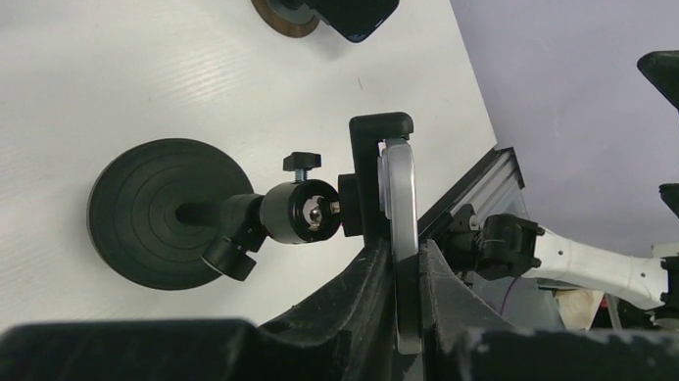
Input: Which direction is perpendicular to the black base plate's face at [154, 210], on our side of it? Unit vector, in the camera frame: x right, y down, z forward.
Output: x=0.52, y=0.00, z=-0.85
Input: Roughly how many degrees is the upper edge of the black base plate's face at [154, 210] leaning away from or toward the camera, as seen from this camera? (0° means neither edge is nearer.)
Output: 2 deg toward
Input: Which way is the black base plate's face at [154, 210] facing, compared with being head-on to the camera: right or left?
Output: Right
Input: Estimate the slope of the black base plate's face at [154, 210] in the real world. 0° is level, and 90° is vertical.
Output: 11 deg
